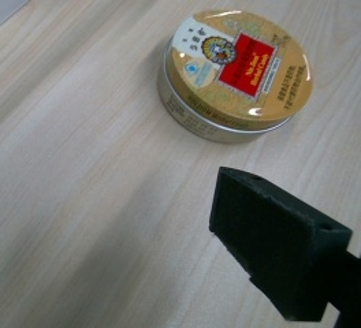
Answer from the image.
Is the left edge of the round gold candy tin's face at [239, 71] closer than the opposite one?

Yes.

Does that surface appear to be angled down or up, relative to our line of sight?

Up.

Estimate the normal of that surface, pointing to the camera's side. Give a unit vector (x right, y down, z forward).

[0.38, -0.38, -0.85]

